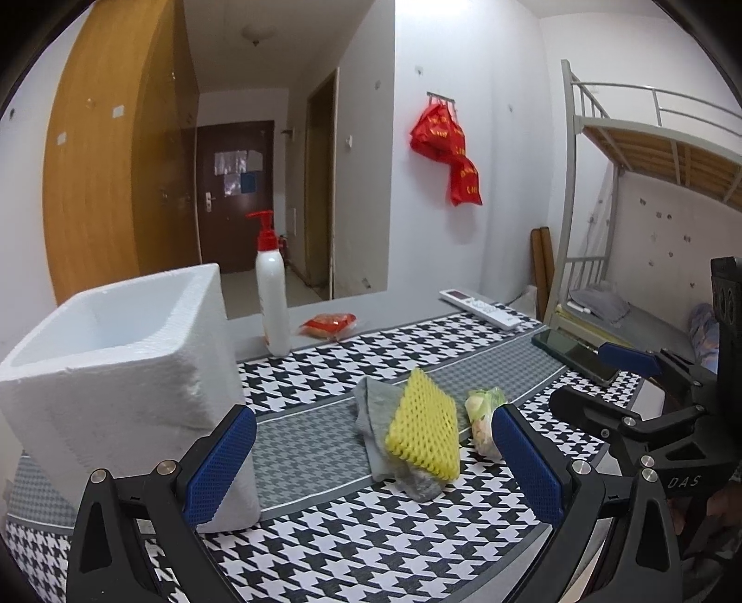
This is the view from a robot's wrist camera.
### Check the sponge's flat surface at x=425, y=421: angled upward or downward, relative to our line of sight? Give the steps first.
Normal (right, down, forward): [0.57, -0.73, -0.37]
Result: up

